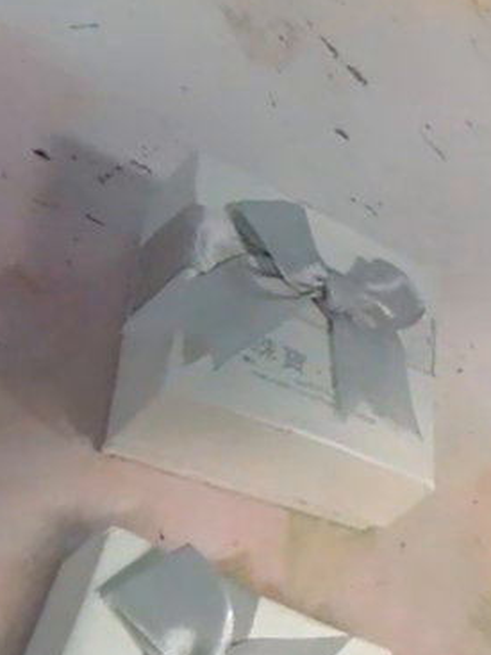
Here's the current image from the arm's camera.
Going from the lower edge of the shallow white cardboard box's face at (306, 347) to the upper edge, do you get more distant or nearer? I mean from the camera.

more distant

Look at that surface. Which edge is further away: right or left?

the right edge

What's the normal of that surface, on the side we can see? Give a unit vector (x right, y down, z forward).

(0.52, -0.44, -0.73)

